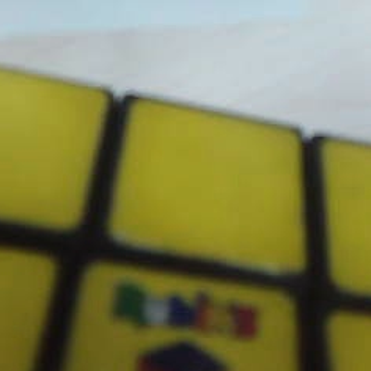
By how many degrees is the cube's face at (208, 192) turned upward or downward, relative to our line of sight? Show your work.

Normal (right, down, forward): [0.21, -0.64, -0.74]
Result: Upward by 41°.

